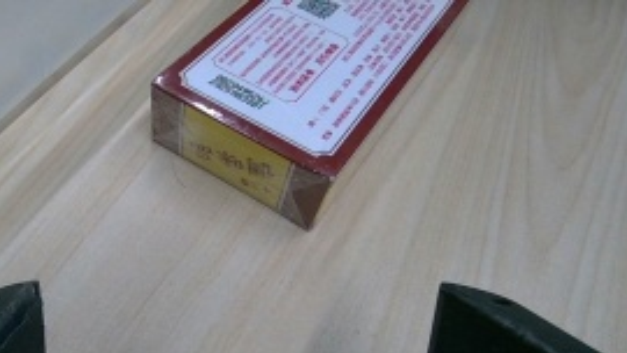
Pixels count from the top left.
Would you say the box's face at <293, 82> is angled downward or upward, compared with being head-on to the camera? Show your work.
Normal (right, down, forward): (0.25, -0.63, -0.74)
Result: Up

